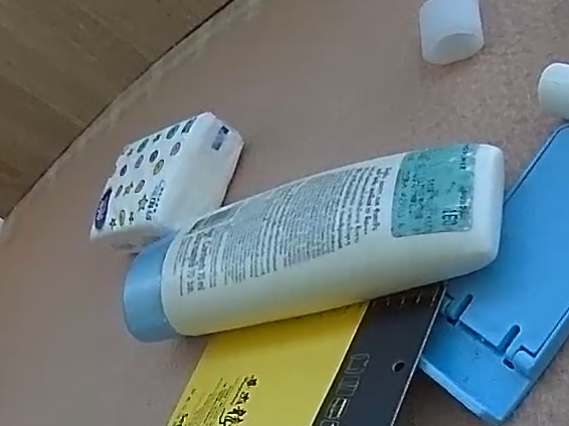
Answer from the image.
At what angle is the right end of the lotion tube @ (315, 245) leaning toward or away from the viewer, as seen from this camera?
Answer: 40° toward the viewer
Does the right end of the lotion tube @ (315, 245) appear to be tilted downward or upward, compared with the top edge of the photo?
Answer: upward
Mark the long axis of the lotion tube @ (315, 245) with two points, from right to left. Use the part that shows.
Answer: (515, 197) and (120, 310)
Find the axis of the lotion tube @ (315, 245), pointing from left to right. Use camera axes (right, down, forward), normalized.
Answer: [0.75, -0.27, -0.61]
